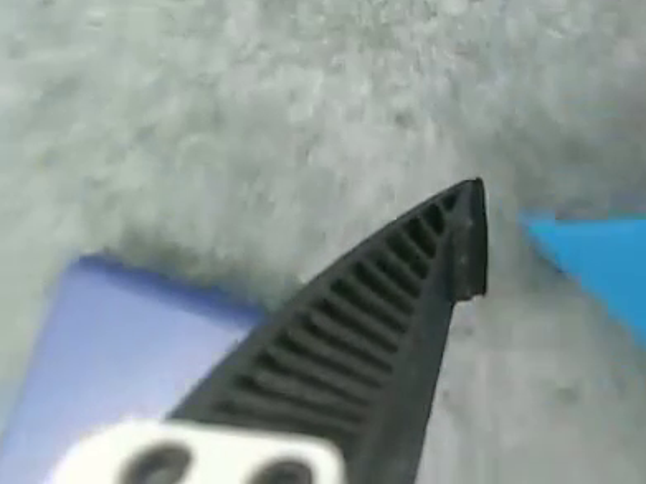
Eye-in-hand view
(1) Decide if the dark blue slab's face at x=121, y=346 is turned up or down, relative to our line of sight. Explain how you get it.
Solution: Normal (right, down, forward): x=-0.24, y=0.21, z=-0.95
Result: Down
